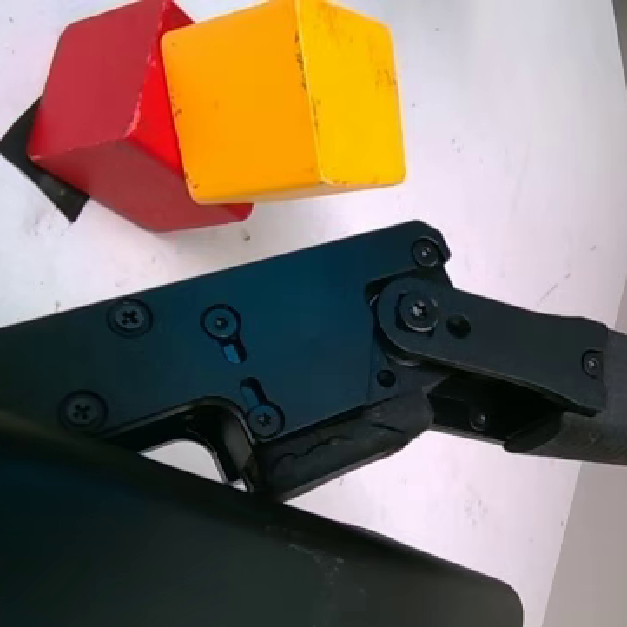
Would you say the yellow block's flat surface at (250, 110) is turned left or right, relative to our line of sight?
Left.

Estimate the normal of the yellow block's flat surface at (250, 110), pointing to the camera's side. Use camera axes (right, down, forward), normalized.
[-0.59, 0.22, -0.78]

